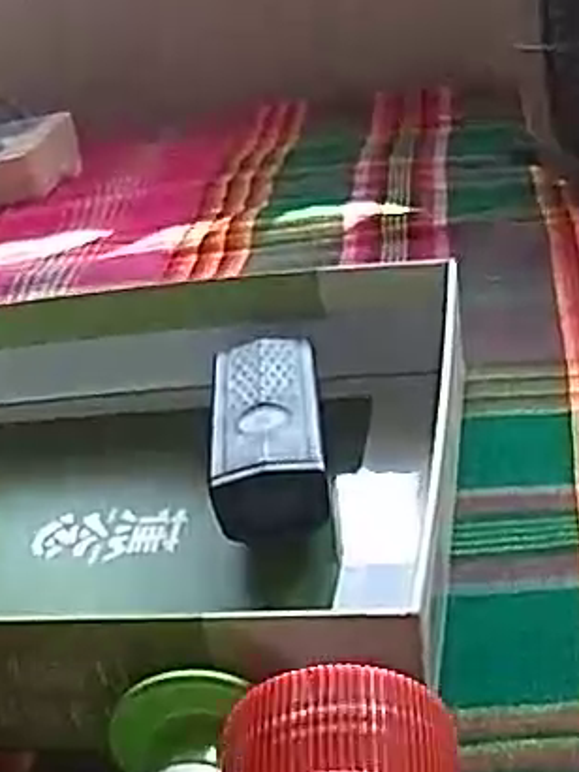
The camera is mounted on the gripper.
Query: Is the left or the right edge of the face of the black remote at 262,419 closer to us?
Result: the right edge
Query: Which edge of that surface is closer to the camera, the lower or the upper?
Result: the lower edge
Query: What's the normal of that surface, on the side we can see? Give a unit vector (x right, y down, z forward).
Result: (-0.18, -0.85, -0.50)
